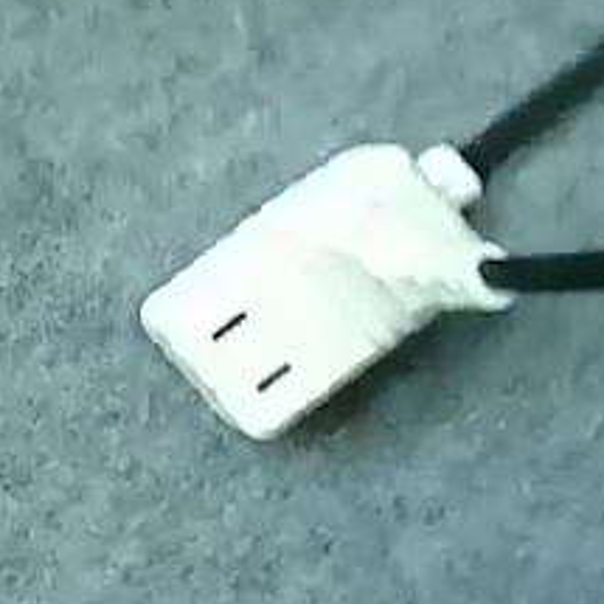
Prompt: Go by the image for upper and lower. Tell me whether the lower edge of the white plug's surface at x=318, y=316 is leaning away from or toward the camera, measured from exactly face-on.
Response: Away from the camera.

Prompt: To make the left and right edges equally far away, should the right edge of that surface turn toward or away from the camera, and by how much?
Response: Turn it 12 deg toward the camera.

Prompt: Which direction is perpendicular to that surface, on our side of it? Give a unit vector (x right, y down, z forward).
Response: [0.20, 0.16, -0.97]

